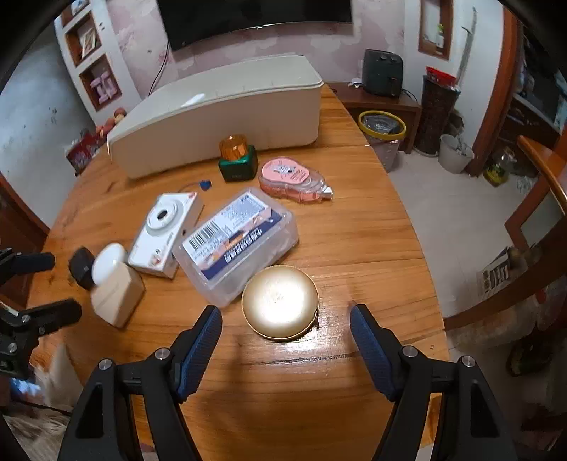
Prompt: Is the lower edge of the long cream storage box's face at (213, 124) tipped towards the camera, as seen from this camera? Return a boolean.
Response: false

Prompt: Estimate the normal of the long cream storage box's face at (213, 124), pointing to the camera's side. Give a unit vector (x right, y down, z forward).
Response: x=0.03, y=0.85, z=-0.53

